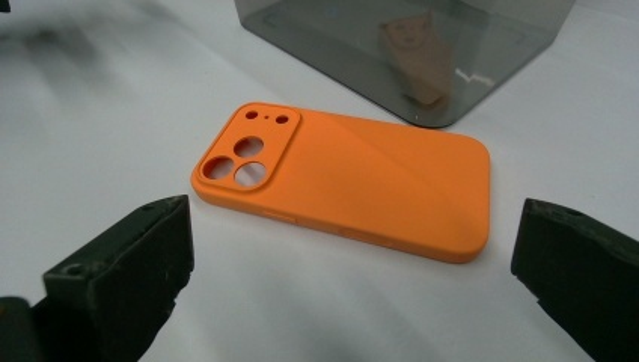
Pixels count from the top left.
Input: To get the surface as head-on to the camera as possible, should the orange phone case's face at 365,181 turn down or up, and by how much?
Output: turn it down by 37 degrees
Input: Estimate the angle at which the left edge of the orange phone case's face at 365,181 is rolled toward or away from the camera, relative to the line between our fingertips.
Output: away from the camera by 4 degrees
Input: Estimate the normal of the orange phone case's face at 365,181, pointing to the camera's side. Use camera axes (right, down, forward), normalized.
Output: [-0.05, -0.60, -0.80]
